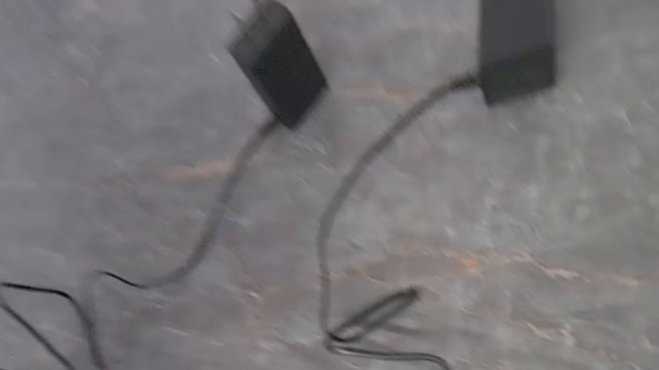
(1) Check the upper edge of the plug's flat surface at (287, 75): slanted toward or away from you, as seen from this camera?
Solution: toward
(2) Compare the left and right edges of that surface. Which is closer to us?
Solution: left
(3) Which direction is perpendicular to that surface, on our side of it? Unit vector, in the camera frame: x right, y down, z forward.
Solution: x=0.59, y=0.40, z=-0.70
